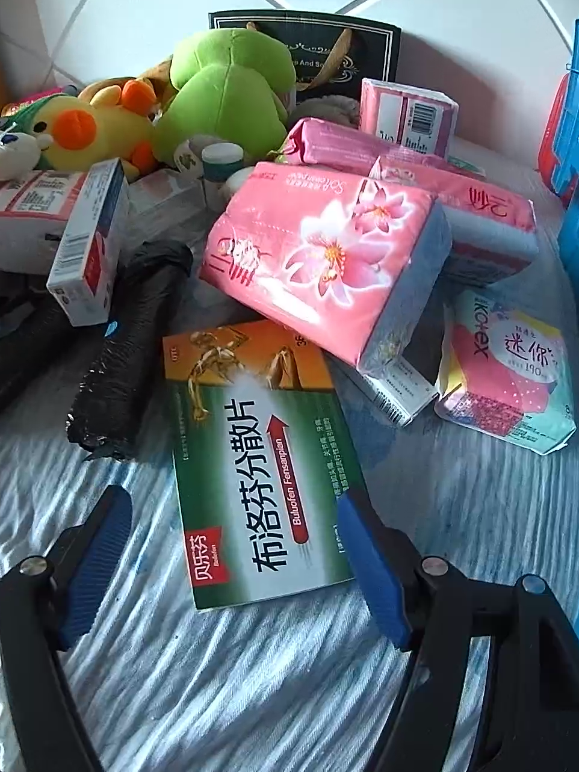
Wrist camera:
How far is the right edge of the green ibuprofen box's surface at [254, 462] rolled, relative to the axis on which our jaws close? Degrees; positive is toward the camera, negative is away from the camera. 4
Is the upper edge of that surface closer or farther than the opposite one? Farther.
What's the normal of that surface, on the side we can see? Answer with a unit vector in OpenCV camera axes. [0.07, -0.50, -0.86]
